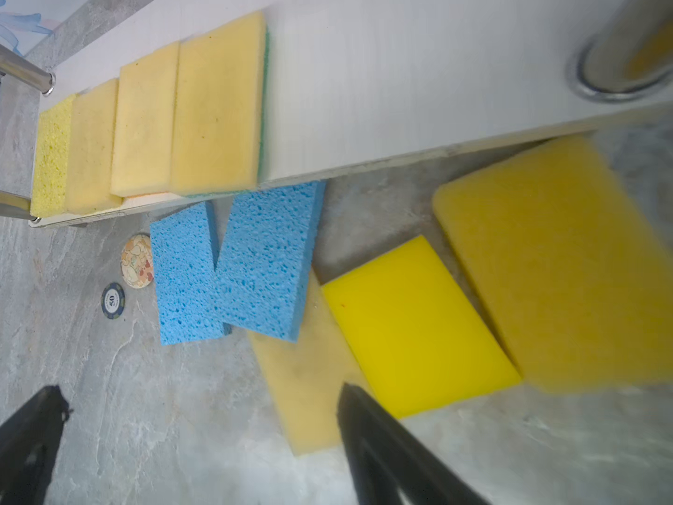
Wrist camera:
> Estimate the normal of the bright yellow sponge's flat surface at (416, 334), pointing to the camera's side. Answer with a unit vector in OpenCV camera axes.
x=-0.21, y=-0.08, z=-0.97
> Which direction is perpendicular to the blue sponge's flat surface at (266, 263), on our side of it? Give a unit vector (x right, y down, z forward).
x=-0.32, y=-0.31, z=-0.90
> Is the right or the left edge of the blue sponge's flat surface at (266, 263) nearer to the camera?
the right edge
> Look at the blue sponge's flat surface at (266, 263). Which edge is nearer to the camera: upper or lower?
the lower edge
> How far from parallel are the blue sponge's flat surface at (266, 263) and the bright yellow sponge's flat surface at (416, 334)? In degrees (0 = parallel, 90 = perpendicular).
15 degrees
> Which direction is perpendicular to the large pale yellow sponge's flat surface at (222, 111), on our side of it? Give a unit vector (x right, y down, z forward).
x=-0.21, y=-0.07, z=-0.98
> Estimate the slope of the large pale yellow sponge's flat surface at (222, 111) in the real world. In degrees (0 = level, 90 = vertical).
1 degree
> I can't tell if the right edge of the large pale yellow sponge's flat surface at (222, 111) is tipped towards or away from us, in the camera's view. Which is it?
towards us
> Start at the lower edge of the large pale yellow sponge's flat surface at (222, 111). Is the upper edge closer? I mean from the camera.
no
